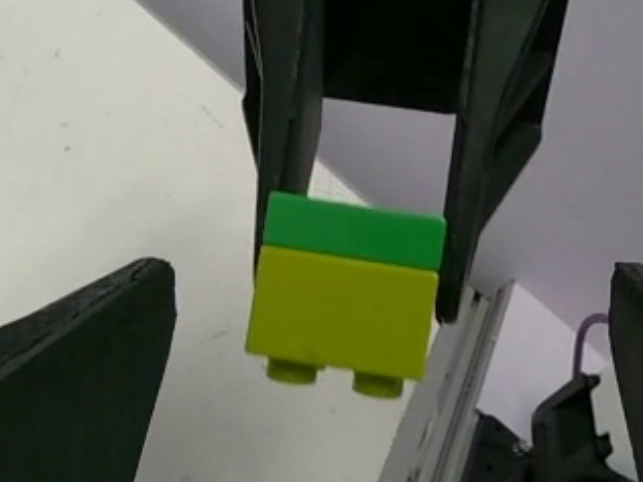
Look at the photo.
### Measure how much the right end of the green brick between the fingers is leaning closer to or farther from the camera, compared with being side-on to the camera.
closer to the camera by 5 degrees

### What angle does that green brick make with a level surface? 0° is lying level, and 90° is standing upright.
32 degrees

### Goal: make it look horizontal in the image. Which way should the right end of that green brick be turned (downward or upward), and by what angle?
turn it upward by 9 degrees

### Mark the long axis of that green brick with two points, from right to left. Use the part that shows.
column 443, row 246 and column 265, row 219

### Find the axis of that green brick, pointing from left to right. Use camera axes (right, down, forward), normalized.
x=0.98, y=0.15, z=-0.13

